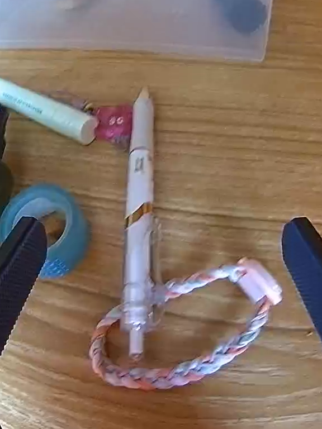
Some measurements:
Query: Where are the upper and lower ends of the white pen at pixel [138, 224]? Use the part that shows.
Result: [143, 88] and [136, 358]
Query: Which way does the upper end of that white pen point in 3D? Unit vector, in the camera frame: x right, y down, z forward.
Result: x=-0.01, y=-0.87, z=0.49
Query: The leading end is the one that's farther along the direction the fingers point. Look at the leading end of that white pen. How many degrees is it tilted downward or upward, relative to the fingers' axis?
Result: Up by 32 degrees
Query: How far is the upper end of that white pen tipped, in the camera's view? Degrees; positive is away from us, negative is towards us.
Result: 33
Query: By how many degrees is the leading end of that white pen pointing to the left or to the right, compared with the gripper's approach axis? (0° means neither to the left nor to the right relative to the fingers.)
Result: Left by 1 degree
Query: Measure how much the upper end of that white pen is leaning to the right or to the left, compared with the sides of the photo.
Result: Right by 1 degree
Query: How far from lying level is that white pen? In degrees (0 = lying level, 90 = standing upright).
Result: 2 degrees
